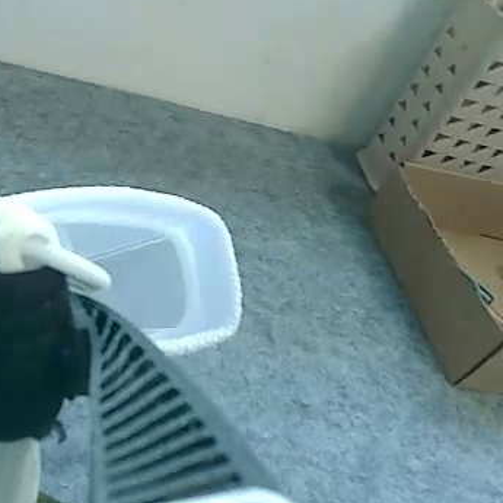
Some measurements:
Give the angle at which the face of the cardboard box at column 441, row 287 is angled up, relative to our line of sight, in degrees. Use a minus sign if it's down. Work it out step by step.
Normal (right, down, forward): (-0.89, -0.15, -0.43)
Result: 11

